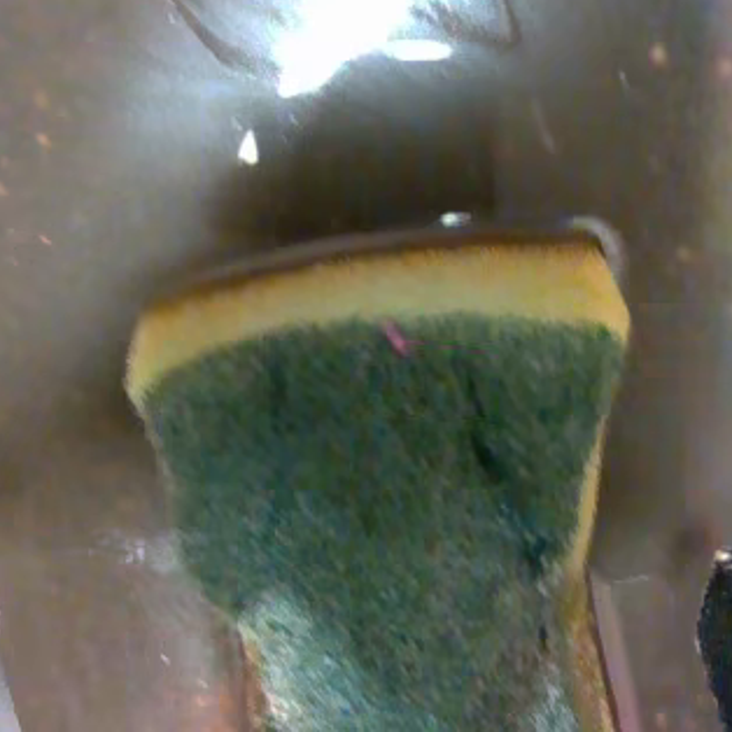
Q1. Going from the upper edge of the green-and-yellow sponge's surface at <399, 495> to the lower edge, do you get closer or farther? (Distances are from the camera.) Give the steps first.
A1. Normal (right, down, forward): [-0.04, 0.29, -0.96]
Result: farther

